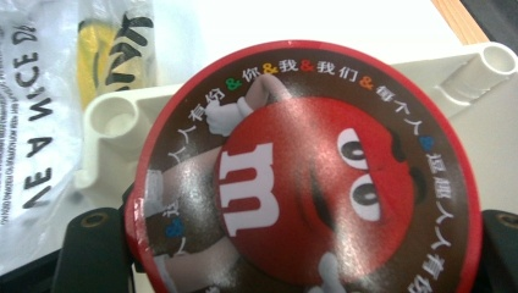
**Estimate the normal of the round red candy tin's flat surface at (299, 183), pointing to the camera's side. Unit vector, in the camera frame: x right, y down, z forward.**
(-0.01, -0.28, -0.96)

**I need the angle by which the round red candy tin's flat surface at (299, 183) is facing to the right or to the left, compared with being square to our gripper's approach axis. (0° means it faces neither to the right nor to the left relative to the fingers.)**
Left by 1°

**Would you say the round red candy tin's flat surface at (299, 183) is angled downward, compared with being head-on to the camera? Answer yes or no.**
No

